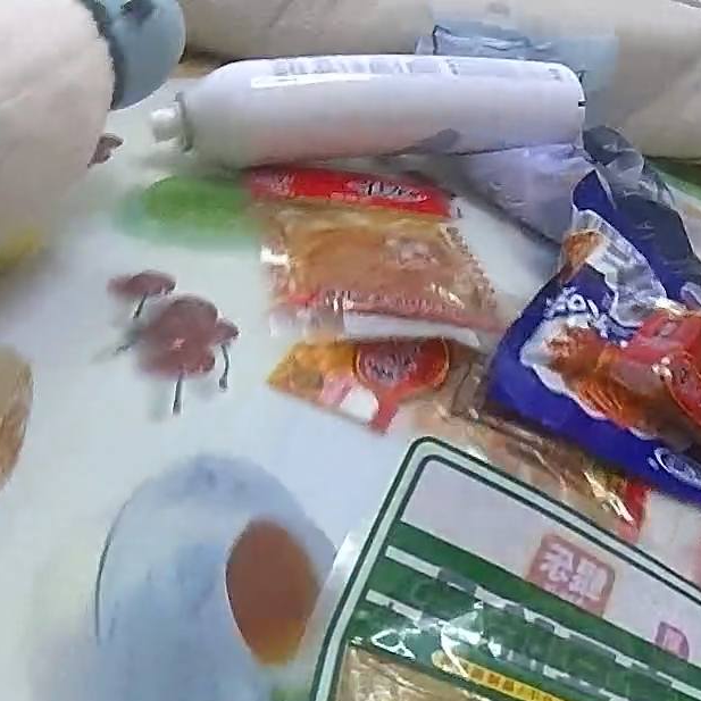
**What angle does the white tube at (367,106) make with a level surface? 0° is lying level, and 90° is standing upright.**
9°

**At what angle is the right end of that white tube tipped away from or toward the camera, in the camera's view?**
22° away

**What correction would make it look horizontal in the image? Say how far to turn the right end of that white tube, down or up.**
turn it 2° down

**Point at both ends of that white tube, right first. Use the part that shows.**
(583,110) and (151,127)

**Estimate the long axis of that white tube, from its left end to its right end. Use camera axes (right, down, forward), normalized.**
(0.94, -0.14, 0.32)

